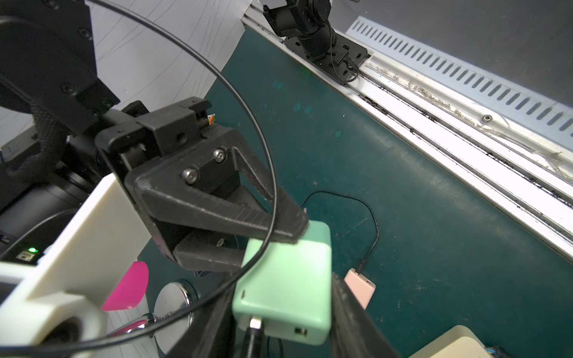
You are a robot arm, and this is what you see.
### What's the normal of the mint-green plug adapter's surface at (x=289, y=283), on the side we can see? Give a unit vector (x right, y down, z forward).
x=0.05, y=-0.69, z=-0.73

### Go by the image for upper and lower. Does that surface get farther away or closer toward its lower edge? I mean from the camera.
Closer.

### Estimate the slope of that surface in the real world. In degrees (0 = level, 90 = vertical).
44°.

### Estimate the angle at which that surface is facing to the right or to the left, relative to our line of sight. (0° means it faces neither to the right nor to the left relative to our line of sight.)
To the right by 4°.

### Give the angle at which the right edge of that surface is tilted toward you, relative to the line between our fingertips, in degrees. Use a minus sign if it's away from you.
-2

